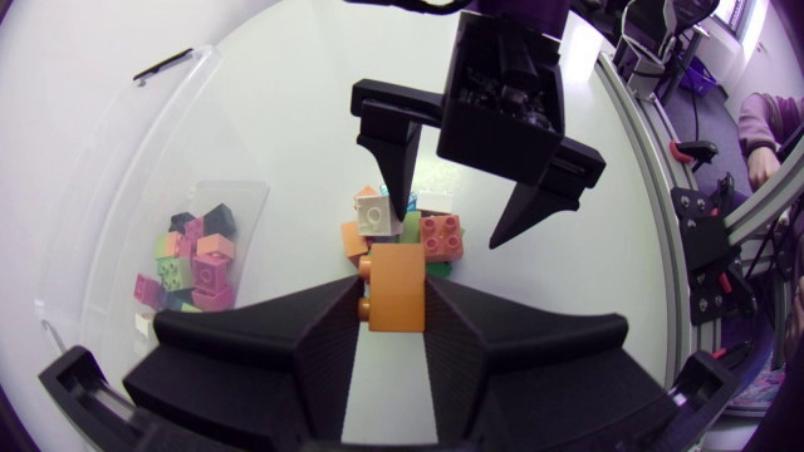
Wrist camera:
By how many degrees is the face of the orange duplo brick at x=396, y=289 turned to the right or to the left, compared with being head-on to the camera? 0 degrees
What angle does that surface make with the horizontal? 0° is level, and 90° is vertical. 7 degrees
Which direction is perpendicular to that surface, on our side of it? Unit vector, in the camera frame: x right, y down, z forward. [0.01, -0.33, -0.95]
